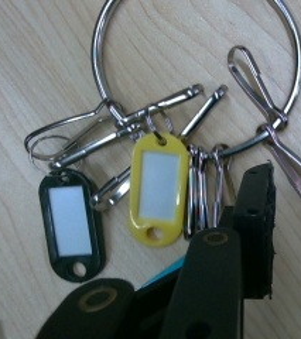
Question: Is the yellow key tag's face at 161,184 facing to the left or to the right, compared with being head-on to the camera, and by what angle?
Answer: left by 16°

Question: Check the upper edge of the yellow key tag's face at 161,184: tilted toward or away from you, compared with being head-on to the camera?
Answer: toward

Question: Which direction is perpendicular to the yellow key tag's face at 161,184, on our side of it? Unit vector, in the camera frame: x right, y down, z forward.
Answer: x=-0.29, y=0.24, z=-0.93

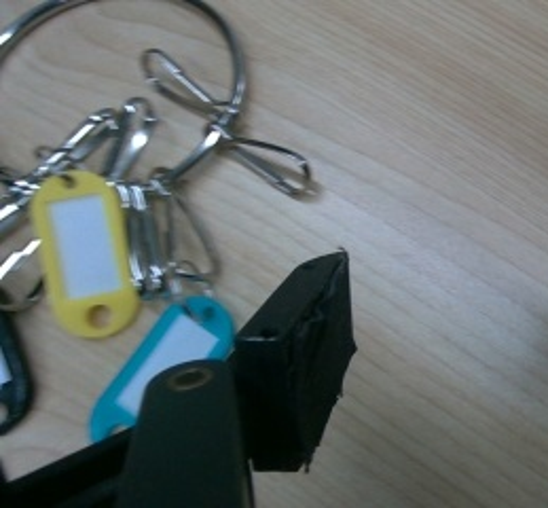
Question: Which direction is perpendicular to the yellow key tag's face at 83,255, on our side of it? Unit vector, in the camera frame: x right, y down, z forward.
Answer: x=-0.21, y=-0.07, z=-0.97

